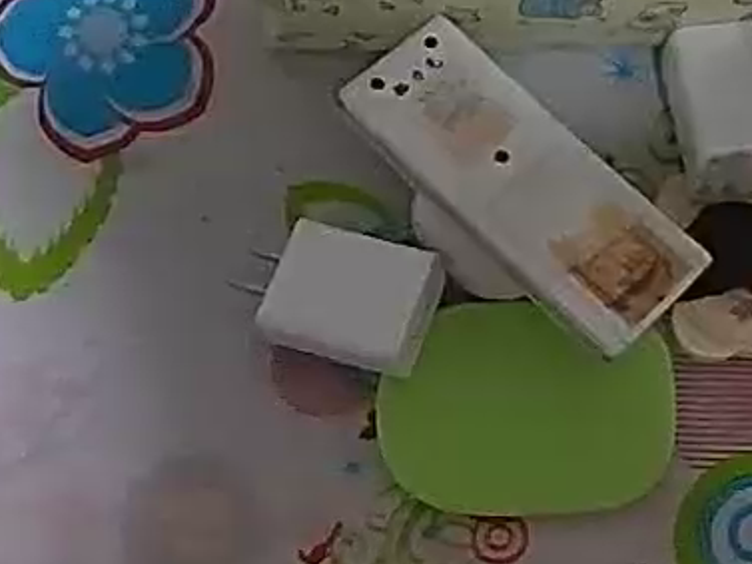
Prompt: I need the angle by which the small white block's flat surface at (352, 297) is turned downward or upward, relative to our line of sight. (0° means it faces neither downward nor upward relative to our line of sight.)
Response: up by 17 degrees

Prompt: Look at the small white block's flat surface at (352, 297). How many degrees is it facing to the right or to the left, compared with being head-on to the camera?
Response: left by 7 degrees

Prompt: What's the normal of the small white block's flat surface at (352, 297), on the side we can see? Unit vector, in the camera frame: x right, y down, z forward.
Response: (-0.10, -0.30, -0.95)

